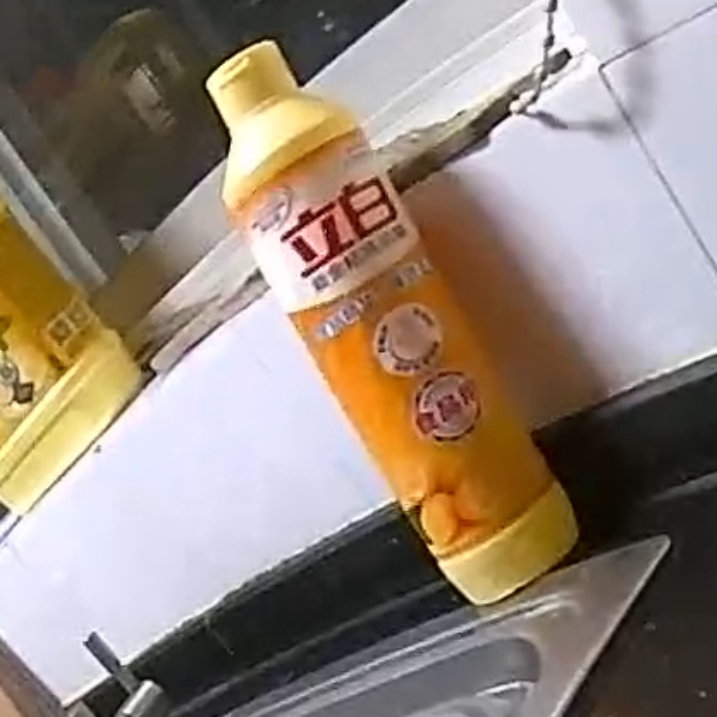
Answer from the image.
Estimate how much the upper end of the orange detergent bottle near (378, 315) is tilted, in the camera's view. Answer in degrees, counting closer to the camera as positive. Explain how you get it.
Ends: upper (234, 56); lower (536, 576)
Axis, lower to upper (right, down, forward): [-0.54, -0.84, 0.00]
Result: -1
